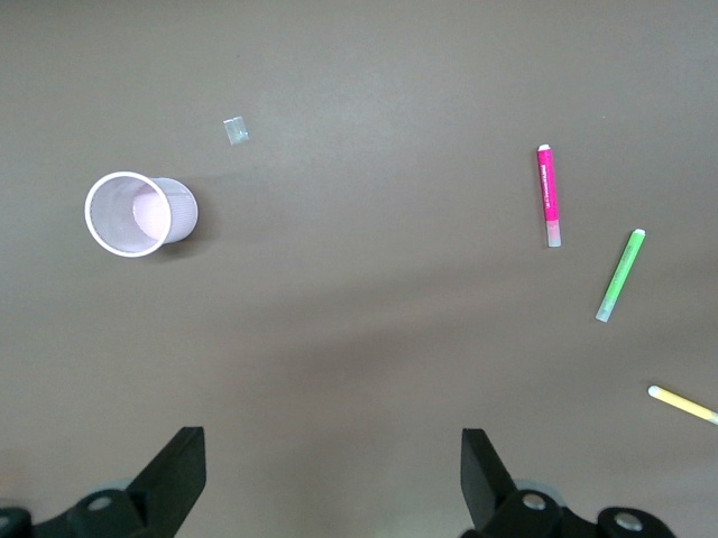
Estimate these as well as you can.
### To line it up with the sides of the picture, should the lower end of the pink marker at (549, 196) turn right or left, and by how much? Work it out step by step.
Ends: lower (555, 246); upper (543, 144)
Result: Turn it 7 deg left.

